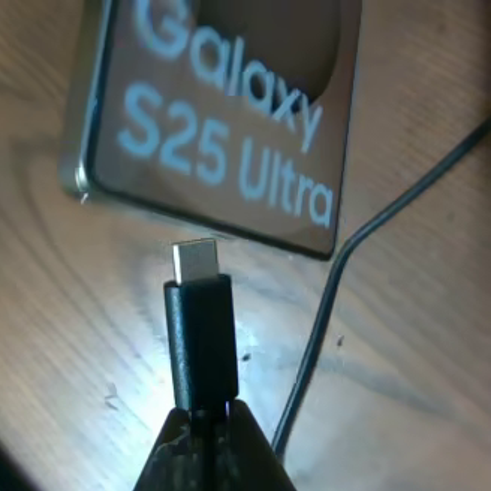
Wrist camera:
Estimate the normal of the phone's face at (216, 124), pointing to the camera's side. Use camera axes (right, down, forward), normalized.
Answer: x=0.74, y=0.04, z=-0.67
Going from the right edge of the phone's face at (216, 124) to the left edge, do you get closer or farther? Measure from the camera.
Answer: Closer
